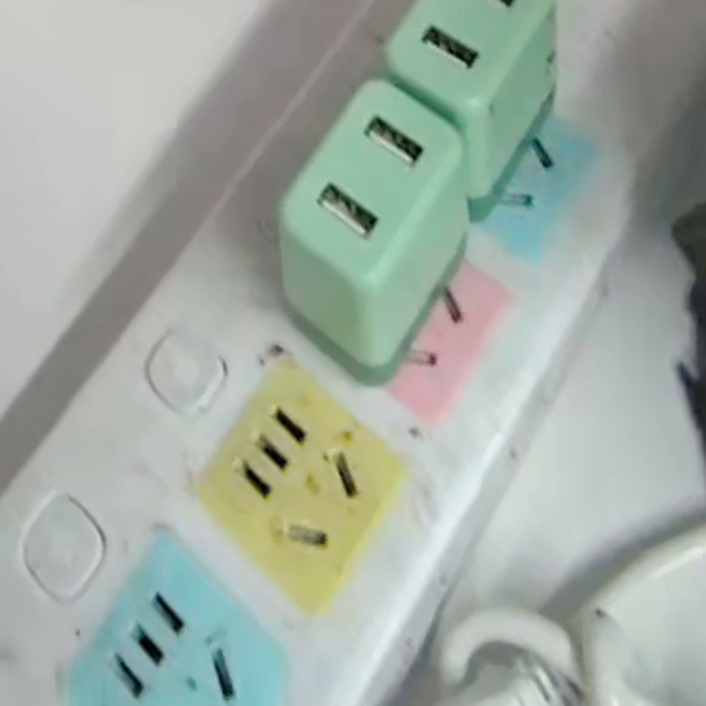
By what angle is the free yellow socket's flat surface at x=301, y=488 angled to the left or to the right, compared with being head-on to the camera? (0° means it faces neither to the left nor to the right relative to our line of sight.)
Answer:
5° to the left
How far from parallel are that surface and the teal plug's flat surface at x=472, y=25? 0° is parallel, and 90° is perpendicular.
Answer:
2°
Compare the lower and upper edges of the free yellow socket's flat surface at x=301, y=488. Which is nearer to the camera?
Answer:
the lower edge
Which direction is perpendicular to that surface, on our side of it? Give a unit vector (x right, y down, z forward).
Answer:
[-0.05, -0.36, -0.93]
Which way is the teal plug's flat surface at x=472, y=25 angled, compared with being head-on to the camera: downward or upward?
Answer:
upward
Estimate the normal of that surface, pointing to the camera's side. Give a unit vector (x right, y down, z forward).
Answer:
[-0.03, -0.38, -0.92]
